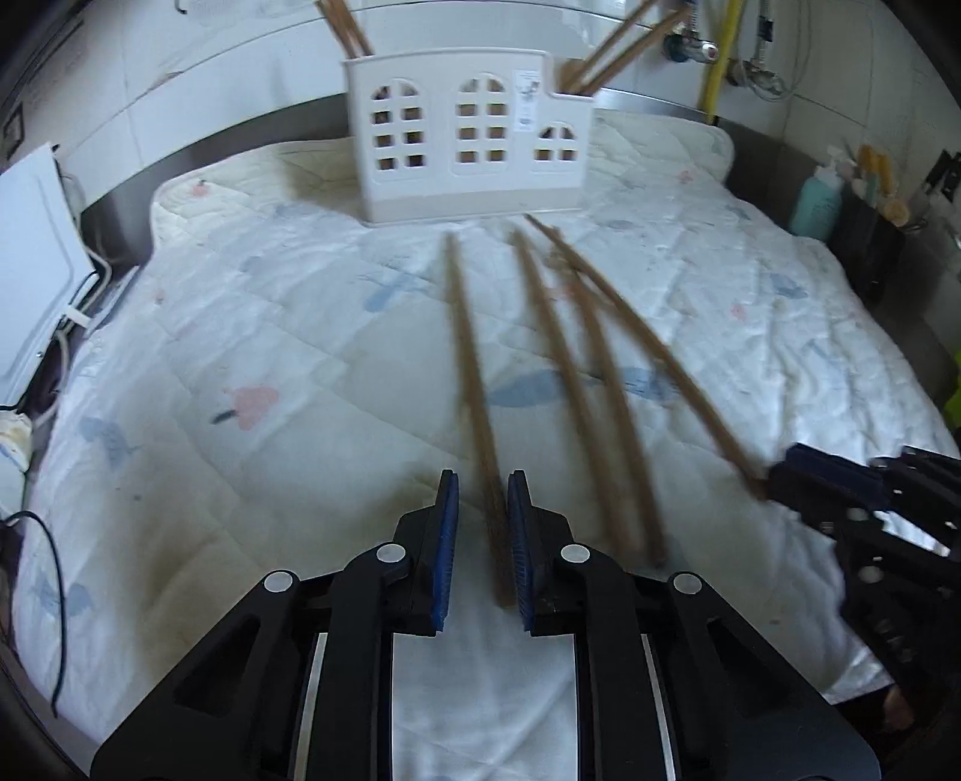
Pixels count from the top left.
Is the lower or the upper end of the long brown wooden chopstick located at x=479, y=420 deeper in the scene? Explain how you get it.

Ends: upper x=447, y=233; lower x=511, y=606
Axis, lower to upper (right, down, forward): x=-0.14, y=-0.76, z=0.63
Result: The upper end

